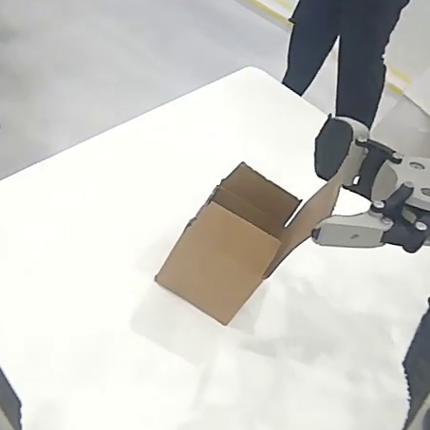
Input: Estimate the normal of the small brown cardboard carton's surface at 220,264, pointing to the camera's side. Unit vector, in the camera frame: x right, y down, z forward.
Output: [-0.32, 0.47, -0.82]
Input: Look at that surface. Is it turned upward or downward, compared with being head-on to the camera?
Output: Down
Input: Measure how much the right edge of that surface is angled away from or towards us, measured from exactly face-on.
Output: Towards by 22 degrees
